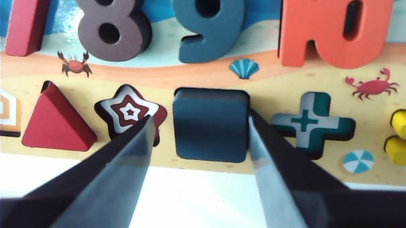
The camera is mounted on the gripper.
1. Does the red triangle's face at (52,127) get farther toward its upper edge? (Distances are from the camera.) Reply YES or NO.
NO
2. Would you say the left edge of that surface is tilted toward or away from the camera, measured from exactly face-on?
Away from the camera
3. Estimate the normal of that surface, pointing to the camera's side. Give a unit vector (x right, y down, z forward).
[-0.16, 0.49, -0.86]
